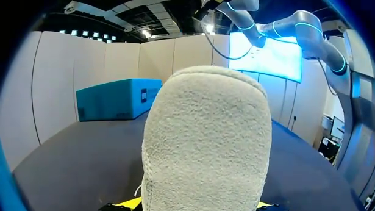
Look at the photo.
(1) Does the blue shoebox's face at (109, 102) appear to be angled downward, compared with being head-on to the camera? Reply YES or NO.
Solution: YES
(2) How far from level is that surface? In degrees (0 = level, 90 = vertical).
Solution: 88°
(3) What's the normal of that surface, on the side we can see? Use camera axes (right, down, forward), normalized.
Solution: x=-0.07, y=0.19, z=-0.98
